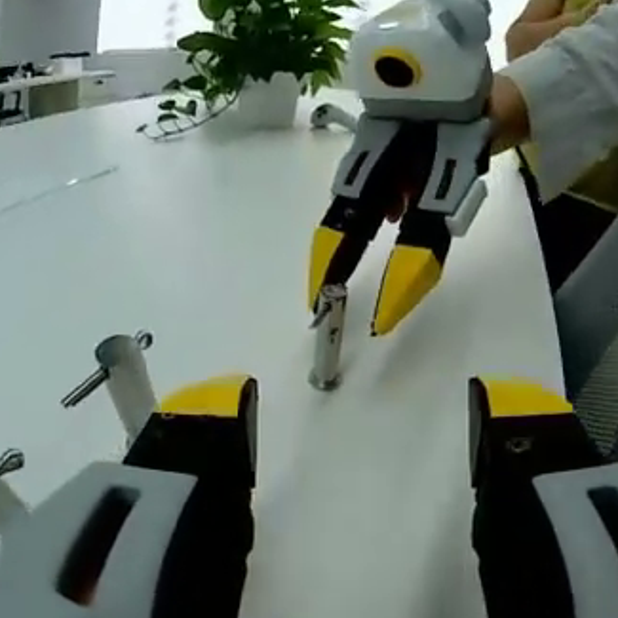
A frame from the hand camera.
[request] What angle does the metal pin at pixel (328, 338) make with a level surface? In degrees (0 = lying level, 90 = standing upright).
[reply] 89°
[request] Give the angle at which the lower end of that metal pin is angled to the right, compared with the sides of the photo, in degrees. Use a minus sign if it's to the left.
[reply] -4
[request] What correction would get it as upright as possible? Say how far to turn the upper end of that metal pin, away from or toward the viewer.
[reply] 0°
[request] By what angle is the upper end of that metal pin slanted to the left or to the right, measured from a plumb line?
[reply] 1° to the left
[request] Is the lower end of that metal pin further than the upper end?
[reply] yep
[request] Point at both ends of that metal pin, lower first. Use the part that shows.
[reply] (324, 390) and (333, 285)
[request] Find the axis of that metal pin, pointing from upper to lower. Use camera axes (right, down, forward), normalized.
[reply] x=-0.04, y=0.81, z=0.59
